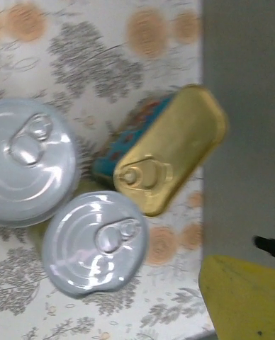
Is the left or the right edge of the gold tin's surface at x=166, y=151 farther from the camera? The right edge.
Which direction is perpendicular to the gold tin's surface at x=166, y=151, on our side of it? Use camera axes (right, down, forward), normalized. x=0.56, y=0.14, z=-0.82
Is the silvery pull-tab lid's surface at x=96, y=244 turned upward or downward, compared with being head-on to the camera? Downward.
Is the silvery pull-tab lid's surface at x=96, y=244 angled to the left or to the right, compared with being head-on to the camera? To the right.
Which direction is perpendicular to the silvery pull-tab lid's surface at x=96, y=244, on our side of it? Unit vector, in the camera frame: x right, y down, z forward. x=0.58, y=0.13, z=-0.80
